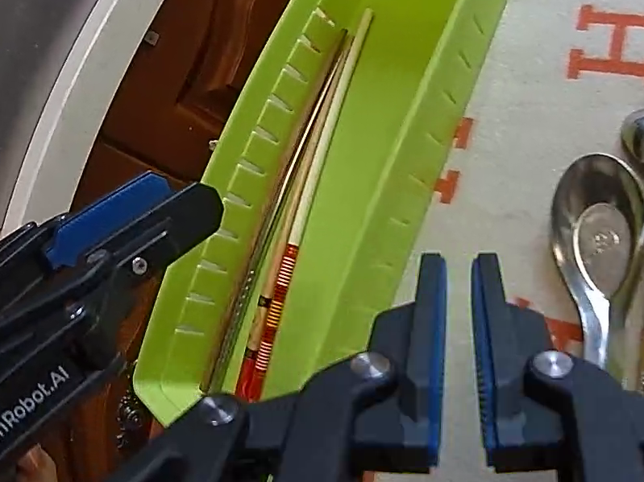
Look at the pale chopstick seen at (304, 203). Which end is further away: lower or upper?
The upper end
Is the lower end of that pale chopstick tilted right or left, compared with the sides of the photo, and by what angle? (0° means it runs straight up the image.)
Left by 16 degrees
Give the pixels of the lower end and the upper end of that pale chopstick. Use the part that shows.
(254, 399) and (370, 9)
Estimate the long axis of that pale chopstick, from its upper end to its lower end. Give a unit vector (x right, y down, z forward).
[-0.27, 0.96, -0.08]
